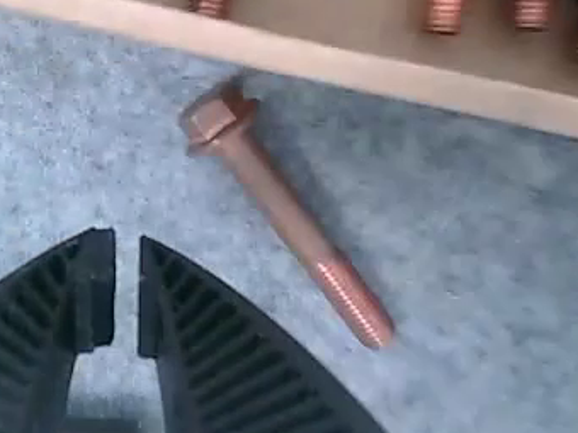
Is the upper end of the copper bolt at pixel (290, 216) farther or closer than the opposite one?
closer
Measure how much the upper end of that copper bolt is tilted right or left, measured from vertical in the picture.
left by 37 degrees
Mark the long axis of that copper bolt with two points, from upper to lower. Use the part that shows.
(199, 98) and (387, 343)
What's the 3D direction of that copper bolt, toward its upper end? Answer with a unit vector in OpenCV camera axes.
[-0.56, -0.74, -0.38]
